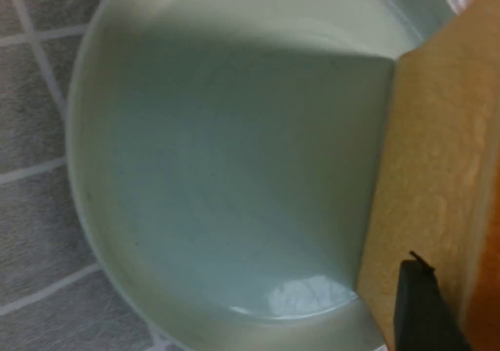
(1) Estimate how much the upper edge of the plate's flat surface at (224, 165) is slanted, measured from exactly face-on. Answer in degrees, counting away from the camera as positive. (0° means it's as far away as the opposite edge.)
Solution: -6
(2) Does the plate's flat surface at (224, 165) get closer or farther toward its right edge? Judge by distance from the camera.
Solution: Farther
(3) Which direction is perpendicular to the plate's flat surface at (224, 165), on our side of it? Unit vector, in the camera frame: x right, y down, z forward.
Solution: x=0.38, y=0.11, z=-0.92
